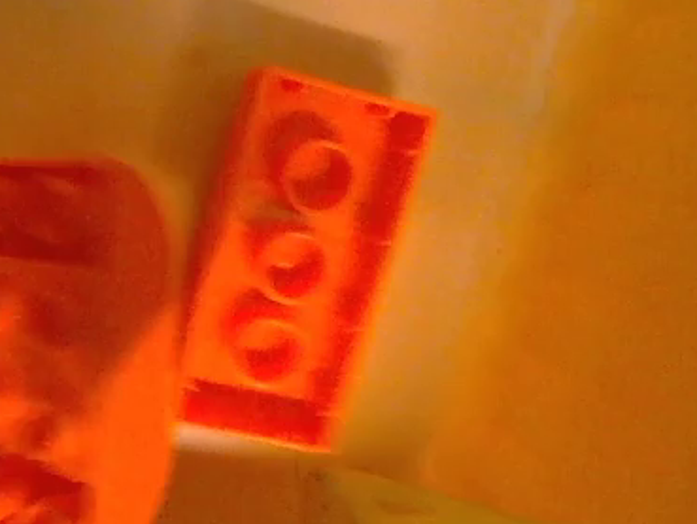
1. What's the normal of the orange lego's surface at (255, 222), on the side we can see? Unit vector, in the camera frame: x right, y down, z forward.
x=0.35, y=0.22, z=-0.91
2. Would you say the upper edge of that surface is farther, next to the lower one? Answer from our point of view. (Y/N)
N
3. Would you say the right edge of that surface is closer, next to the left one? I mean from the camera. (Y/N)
N
